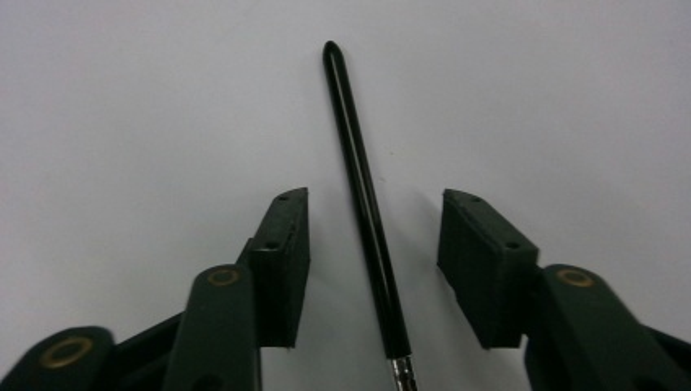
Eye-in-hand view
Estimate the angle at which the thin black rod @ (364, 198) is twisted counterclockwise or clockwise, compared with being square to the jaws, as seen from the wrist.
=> CCW by 13°
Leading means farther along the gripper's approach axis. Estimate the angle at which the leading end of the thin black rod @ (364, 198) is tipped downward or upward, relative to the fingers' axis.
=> up by 60°
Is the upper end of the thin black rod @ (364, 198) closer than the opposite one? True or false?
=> false
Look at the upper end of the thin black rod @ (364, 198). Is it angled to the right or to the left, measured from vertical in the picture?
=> left
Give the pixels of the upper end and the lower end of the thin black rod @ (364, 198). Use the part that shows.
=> (329, 41) and (398, 357)
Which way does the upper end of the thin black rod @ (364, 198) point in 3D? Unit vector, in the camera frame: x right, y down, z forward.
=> x=-0.20, y=-0.96, z=0.20
